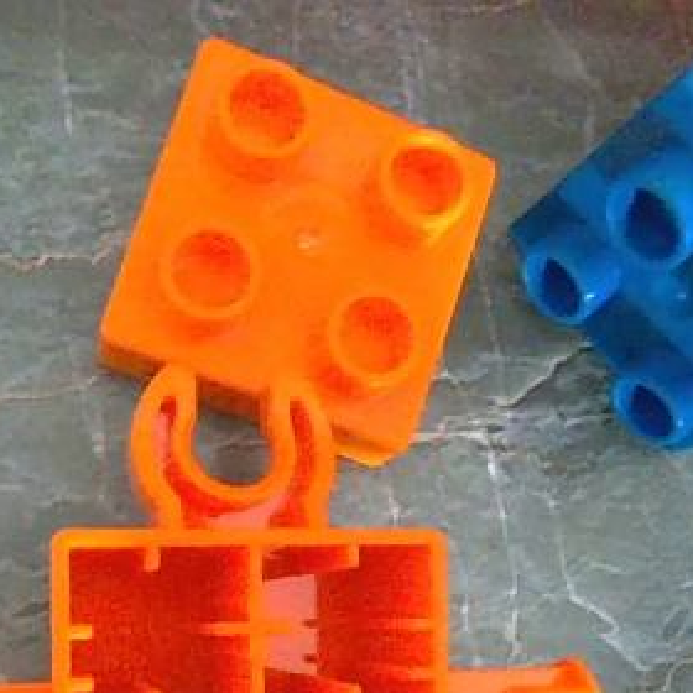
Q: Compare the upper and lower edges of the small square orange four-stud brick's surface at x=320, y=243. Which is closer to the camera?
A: Lower.
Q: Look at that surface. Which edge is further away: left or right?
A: Right.
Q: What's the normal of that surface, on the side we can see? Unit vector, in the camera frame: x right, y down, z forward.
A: [0.30, -0.26, -0.92]
